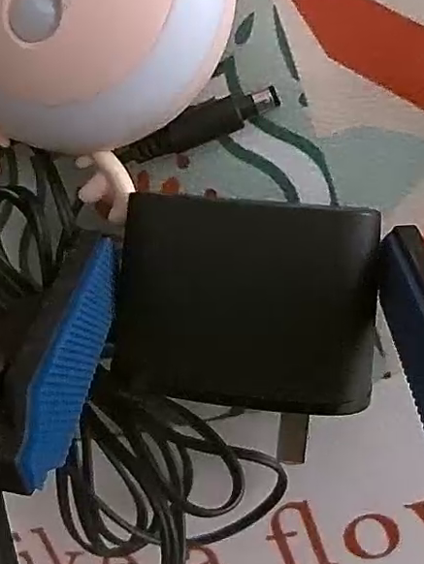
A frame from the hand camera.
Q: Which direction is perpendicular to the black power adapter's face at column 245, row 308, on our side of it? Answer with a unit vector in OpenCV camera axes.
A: [-0.16, 0.08, -0.98]
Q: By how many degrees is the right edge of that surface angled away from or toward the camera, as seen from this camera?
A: 6 deg toward
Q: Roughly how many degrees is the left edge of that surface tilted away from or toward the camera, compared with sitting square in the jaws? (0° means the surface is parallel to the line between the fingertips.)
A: 6 deg away
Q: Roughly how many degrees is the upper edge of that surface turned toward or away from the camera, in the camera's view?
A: 7 deg toward
